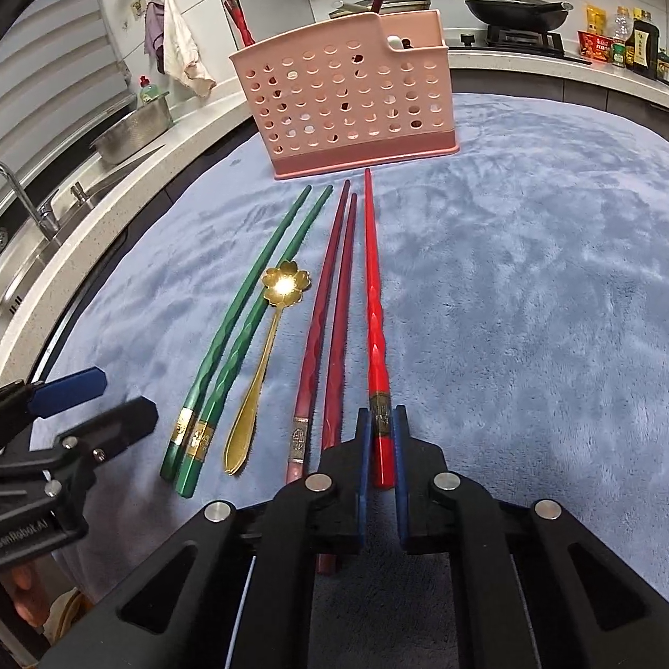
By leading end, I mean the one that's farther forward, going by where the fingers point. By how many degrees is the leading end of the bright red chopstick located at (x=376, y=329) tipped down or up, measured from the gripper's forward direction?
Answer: 39° up
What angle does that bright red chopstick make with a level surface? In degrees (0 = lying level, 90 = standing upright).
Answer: 1°
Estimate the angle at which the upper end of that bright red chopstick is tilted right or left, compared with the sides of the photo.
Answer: 3° left
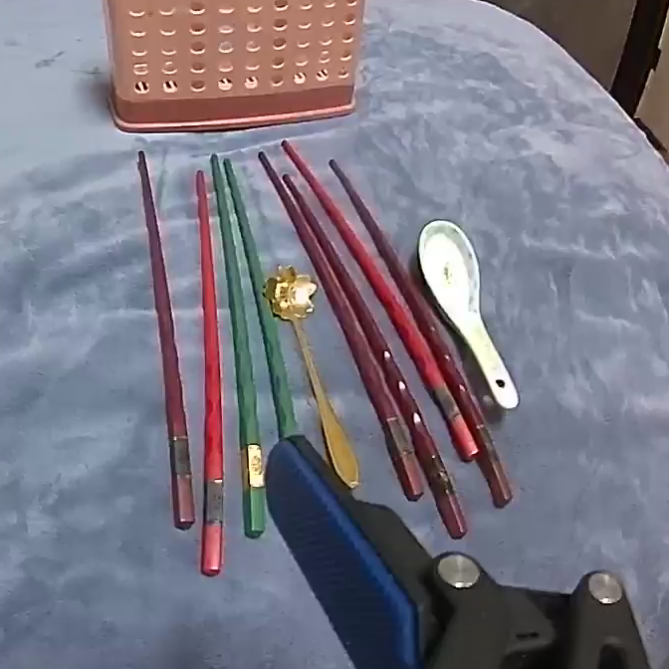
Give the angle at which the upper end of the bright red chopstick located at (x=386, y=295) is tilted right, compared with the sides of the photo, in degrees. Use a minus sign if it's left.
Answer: -31
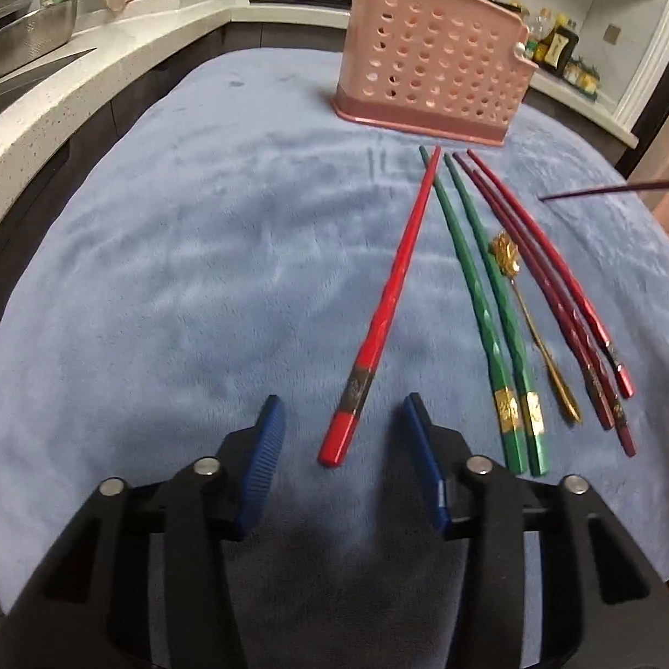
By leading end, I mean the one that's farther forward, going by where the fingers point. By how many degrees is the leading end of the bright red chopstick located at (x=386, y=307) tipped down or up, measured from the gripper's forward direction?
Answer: 39° up
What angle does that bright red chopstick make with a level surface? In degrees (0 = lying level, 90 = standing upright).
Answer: 1°
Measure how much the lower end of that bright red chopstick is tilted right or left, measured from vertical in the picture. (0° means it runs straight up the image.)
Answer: 19° left
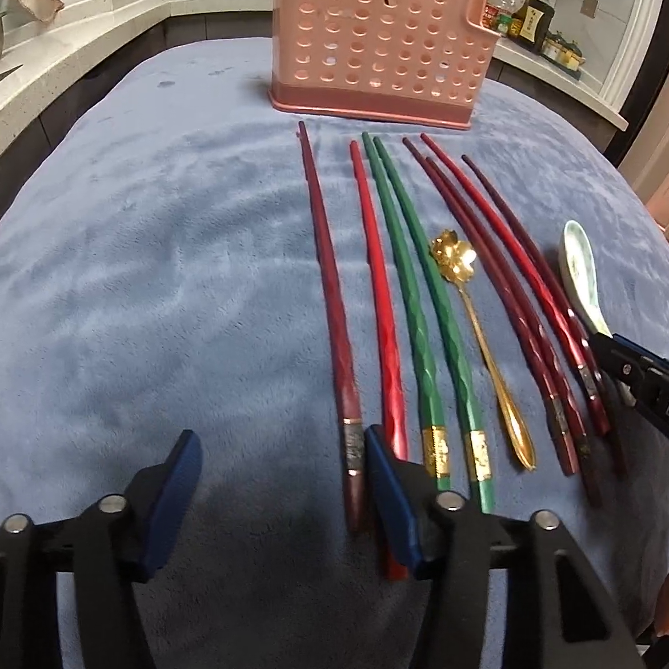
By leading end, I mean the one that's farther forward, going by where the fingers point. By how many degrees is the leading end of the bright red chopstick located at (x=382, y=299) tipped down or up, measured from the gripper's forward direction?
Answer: 48° up
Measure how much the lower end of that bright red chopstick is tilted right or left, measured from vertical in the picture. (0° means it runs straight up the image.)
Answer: 8° right
